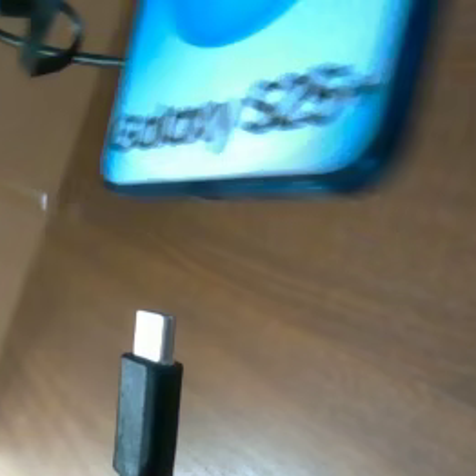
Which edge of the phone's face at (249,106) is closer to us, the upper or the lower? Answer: the lower edge
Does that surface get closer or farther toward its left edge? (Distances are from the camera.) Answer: farther
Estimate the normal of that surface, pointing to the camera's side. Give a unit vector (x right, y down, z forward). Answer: x=-0.67, y=-0.28, z=-0.69
